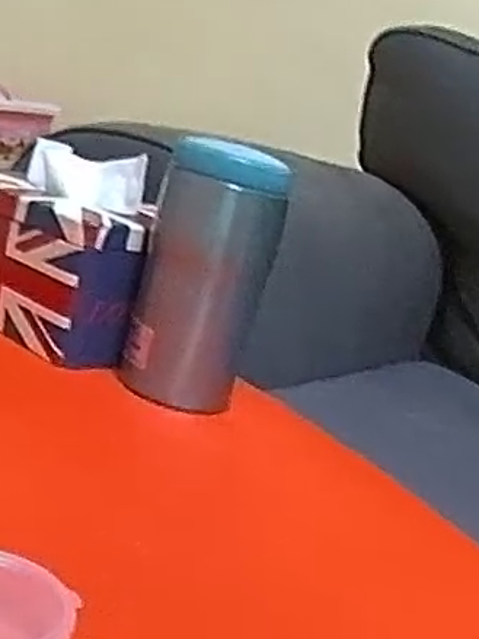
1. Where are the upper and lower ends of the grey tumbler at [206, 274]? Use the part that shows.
[242, 144] and [169, 405]
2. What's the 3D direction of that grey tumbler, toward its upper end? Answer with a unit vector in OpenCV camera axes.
x=0.30, y=-0.93, z=-0.23
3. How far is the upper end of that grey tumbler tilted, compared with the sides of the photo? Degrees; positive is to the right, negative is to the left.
16
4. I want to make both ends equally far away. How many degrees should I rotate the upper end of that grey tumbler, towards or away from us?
Turn it away from us by 11°.
